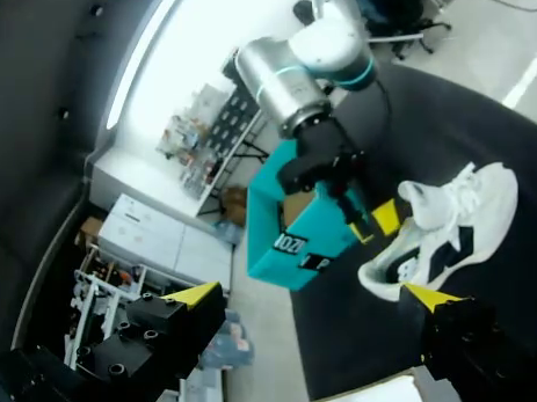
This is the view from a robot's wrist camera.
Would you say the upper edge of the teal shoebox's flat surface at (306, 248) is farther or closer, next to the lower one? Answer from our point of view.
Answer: Closer.
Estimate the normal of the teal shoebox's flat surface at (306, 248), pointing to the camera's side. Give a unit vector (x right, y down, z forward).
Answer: x=0.06, y=0.59, z=-0.80
